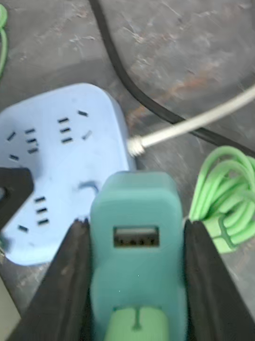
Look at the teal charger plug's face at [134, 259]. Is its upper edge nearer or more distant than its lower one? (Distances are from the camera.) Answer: Nearer.
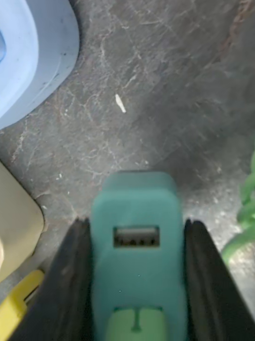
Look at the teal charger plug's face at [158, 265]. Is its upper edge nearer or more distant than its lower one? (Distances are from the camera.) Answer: Nearer.
